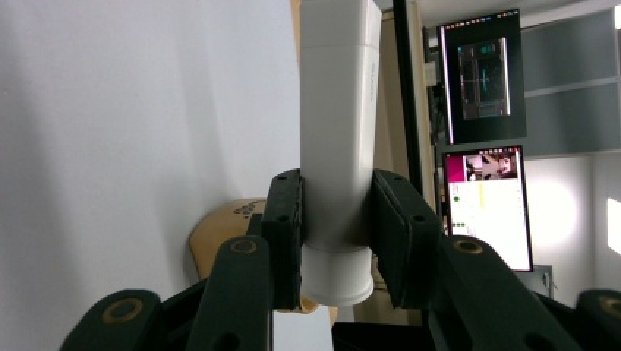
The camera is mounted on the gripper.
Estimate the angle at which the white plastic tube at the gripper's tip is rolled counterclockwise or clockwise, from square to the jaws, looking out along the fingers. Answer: counterclockwise by 1 degree
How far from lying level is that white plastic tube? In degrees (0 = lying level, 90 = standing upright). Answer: 9 degrees
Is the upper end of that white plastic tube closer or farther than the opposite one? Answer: closer
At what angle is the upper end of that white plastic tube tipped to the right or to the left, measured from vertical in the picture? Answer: 0 degrees
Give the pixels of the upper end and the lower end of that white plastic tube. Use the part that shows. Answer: (337, 1) and (336, 305)
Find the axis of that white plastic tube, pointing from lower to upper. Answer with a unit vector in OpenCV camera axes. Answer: x=-0.02, y=-0.97, z=-0.24
